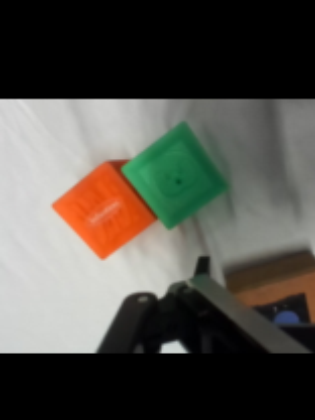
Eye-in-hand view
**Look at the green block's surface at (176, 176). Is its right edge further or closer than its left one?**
closer

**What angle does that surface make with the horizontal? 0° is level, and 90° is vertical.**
0°

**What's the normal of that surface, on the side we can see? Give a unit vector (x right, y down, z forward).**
(-0.26, 0.20, -0.94)

